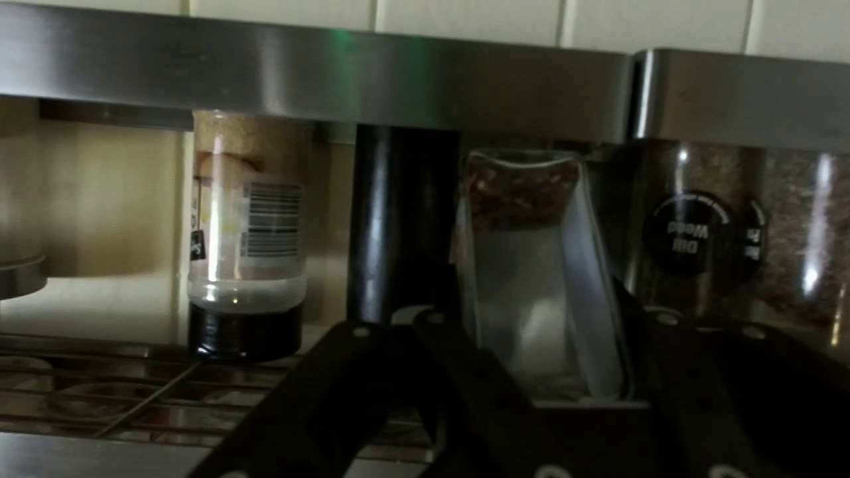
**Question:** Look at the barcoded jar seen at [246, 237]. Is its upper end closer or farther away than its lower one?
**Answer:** closer

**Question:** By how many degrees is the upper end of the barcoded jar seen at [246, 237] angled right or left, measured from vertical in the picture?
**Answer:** 0°

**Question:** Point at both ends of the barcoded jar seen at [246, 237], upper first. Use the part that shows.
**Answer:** [245, 113] and [247, 361]

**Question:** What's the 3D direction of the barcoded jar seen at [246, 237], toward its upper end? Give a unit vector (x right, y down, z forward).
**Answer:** x=0.05, y=-0.99, z=-0.14

